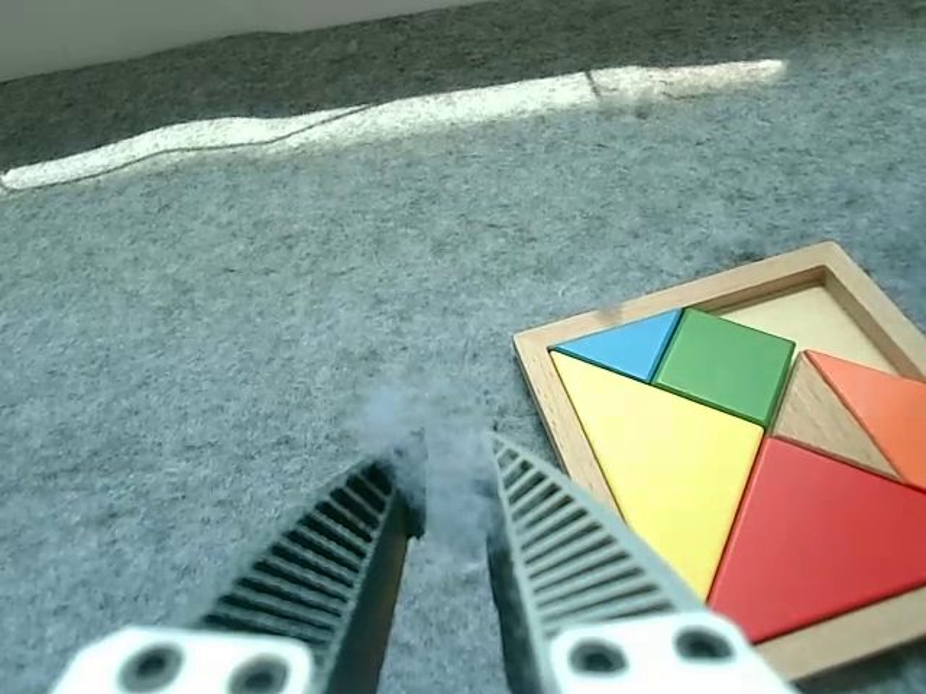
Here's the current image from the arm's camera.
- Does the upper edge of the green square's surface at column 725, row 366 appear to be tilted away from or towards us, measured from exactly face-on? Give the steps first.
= Normal (right, down, forward): (-0.12, -0.61, -0.79)
Result: away
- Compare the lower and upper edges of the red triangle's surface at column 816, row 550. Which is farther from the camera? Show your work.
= Normal (right, down, forward): (-0.11, -0.60, -0.79)
Result: upper
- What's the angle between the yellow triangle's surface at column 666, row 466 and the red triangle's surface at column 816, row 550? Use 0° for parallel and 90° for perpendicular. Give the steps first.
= Normal (right, down, forward): (-0.13, -0.61, -0.79)
Other normal: (-0.11, -0.60, -0.79)
Result: 1 deg
